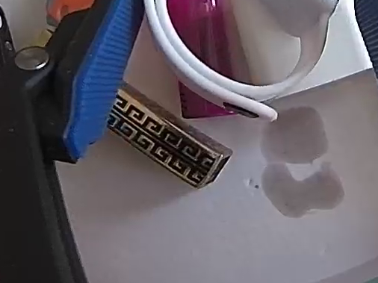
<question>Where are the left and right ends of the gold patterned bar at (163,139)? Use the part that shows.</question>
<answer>(109,100) and (219,175)</answer>
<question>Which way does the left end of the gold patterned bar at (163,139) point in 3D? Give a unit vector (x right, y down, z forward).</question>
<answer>x=-0.81, y=-0.56, z=0.14</answer>
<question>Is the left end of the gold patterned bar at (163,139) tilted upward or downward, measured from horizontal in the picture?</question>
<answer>Upward</answer>
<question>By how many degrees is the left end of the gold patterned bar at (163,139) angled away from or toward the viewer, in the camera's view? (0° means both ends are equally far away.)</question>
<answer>Away from the viewer by 11°</answer>
